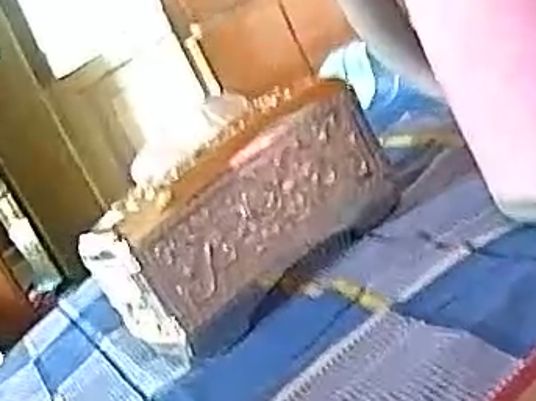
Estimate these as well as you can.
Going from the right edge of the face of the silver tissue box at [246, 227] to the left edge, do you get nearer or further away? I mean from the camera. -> Nearer
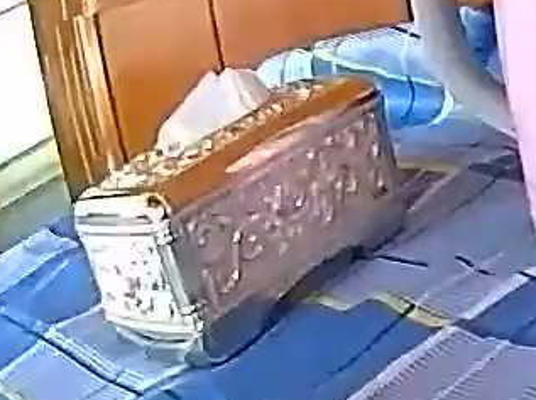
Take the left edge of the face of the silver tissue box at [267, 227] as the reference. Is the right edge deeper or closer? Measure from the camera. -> Deeper
